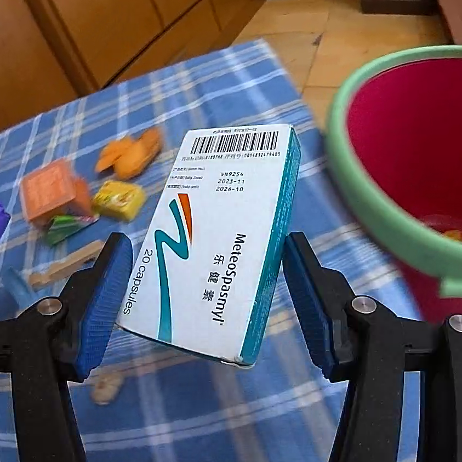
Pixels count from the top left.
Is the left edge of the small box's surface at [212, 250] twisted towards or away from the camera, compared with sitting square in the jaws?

away

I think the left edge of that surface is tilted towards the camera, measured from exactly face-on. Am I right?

no

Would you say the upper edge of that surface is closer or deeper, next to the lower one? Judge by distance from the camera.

deeper

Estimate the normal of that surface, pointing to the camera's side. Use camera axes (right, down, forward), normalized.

(-0.33, -0.39, -0.86)

